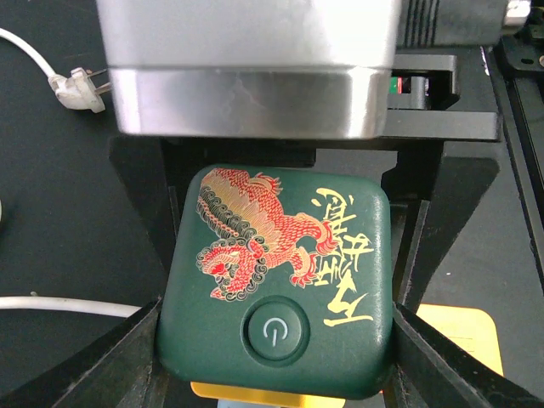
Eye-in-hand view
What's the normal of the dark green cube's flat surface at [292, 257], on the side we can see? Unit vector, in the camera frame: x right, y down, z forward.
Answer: x=0.00, y=-0.36, z=-0.93
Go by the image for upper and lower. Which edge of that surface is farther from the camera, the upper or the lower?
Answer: Upper.
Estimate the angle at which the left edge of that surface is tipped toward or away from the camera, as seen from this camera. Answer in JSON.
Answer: {"direction": "toward", "degrees": 4}
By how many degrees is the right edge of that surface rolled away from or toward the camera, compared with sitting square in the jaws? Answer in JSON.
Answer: {"direction": "away", "degrees": 1}
